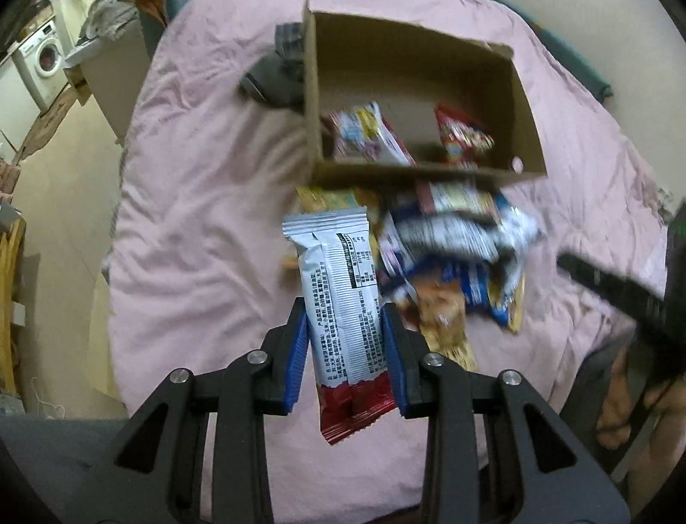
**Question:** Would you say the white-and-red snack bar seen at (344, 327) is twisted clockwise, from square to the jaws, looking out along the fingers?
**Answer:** No

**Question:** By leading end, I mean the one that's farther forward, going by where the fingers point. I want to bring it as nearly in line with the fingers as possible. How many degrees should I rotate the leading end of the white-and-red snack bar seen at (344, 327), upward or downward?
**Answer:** Turn it 59° downward

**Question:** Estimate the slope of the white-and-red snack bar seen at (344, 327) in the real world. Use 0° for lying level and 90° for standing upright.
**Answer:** 7°

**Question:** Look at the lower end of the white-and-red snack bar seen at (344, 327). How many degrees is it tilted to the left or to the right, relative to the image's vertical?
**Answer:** 7° to the right

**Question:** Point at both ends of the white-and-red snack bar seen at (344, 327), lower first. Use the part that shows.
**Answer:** (360, 442) and (330, 210)

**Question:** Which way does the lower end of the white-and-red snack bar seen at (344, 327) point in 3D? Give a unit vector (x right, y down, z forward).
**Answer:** [0.12, 0.97, -0.20]

